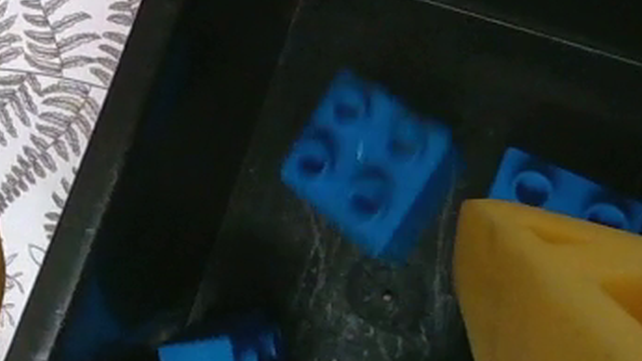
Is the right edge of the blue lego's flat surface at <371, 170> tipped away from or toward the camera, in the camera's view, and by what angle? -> 0°
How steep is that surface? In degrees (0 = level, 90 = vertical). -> 7°
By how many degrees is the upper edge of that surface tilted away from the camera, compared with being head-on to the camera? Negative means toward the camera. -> 1
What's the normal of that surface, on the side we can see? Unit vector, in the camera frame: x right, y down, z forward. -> [-0.07, 0.00, -1.00]
